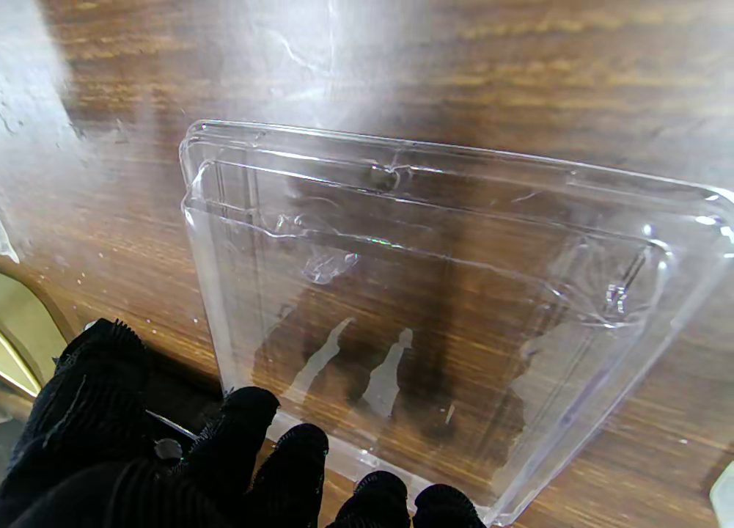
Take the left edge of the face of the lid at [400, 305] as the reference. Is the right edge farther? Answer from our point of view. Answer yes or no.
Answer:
no
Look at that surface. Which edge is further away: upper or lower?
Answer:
lower
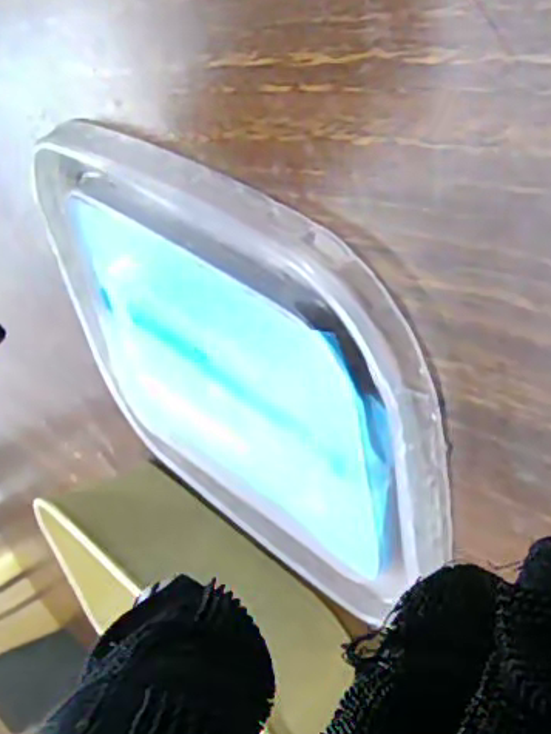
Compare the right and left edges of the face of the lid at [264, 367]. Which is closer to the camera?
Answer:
right
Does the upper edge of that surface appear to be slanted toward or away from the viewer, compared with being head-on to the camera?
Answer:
toward
